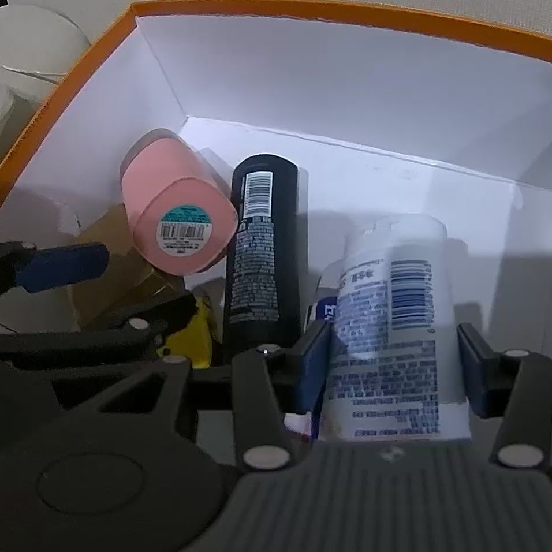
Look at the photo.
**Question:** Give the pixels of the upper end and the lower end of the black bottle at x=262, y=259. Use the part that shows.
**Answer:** x=268, y=154 and x=262, y=364

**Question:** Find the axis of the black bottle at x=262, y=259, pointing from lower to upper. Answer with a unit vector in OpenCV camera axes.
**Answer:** [0.02, -0.94, 0.35]

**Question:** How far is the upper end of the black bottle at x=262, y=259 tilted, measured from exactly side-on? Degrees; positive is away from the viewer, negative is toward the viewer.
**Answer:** 24

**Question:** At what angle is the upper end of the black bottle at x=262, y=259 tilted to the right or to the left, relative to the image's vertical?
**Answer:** 2° right.

